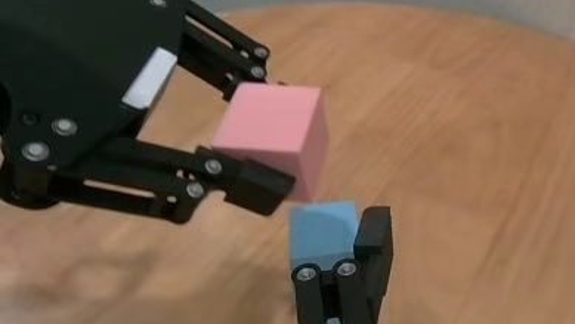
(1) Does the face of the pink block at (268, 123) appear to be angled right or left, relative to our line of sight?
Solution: Left
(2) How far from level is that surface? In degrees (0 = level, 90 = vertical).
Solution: 12 degrees
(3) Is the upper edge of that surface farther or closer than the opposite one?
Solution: Farther
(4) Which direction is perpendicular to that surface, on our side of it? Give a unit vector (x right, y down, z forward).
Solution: [-0.19, -0.60, -0.78]
